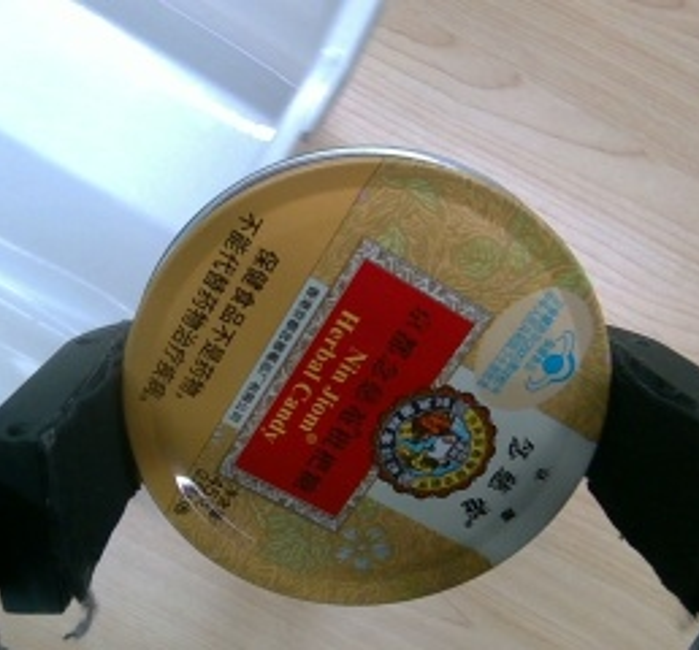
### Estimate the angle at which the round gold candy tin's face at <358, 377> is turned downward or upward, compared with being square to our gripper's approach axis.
0°

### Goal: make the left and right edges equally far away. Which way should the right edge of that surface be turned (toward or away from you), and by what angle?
Turn it 6° toward me

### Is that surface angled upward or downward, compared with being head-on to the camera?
Downward

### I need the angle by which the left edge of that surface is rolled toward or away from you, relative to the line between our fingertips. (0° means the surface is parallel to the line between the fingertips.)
0°

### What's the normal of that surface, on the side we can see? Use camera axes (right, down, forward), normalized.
(0.08, 0.30, -0.95)

